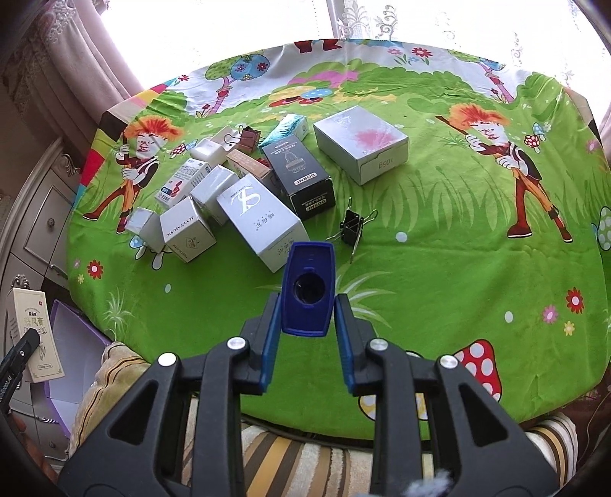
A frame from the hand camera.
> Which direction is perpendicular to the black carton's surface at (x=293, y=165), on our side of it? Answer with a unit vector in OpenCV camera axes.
(-0.21, -0.47, -0.86)
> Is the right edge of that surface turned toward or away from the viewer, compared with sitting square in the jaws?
toward
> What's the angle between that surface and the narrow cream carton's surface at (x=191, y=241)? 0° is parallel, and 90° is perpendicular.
89 degrees
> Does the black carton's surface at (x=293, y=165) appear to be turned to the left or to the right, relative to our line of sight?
left
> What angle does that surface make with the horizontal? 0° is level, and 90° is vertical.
0 degrees
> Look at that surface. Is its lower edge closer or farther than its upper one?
closer
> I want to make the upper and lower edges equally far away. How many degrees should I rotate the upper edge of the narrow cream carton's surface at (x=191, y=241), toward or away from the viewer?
turn it away from the viewer by 41 degrees
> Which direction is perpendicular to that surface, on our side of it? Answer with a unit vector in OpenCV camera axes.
(0.55, 0.66, -0.52)
